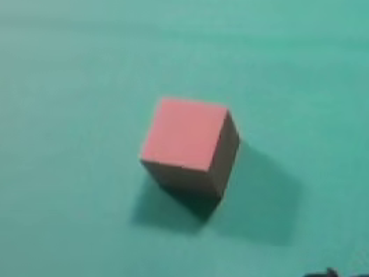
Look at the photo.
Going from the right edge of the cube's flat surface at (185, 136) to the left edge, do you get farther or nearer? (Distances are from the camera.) farther
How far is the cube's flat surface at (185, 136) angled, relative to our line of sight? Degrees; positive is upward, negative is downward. 32
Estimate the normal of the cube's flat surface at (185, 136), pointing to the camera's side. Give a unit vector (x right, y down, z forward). x=-0.24, y=-0.51, z=-0.83
